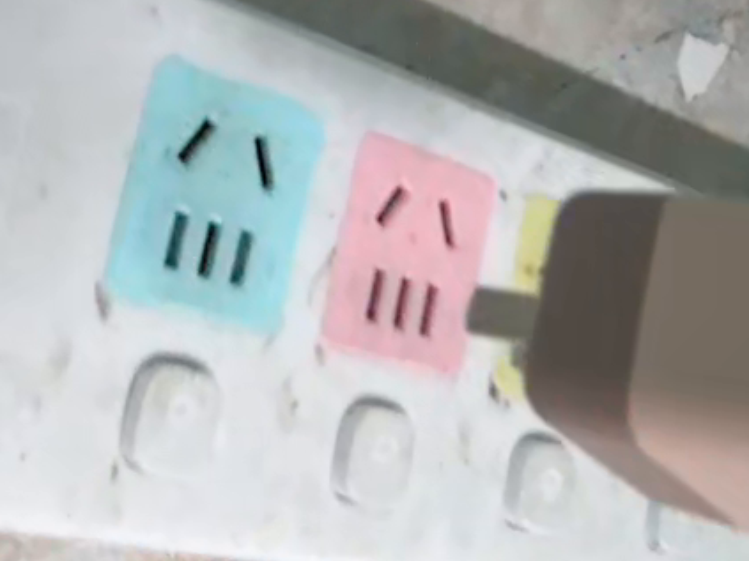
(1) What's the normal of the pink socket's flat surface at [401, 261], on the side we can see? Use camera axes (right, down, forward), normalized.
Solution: [0.67, 0.16, -0.72]
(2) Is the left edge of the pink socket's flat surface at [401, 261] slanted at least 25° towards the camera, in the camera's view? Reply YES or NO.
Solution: YES
